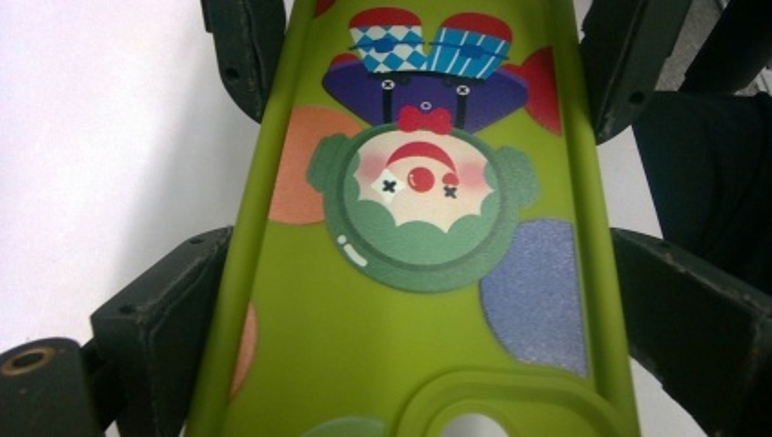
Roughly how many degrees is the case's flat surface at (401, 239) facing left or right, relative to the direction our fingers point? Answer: Left by 1 degree.
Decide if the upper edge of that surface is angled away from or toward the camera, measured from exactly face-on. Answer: Away.
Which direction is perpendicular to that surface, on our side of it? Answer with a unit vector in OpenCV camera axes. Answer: (-0.01, -0.38, -0.93)
